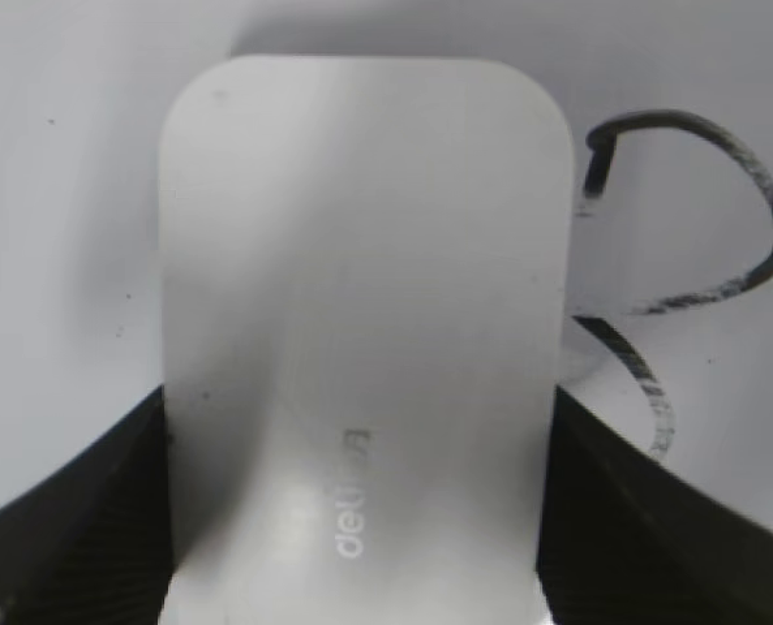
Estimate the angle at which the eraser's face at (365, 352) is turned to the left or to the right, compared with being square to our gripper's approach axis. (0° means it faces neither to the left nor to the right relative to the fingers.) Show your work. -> Normal (right, down, forward): [0.00, 0.18, -0.98]
Fingers: [-0.07, -0.45, 0.89]
Result: 4 degrees to the left.
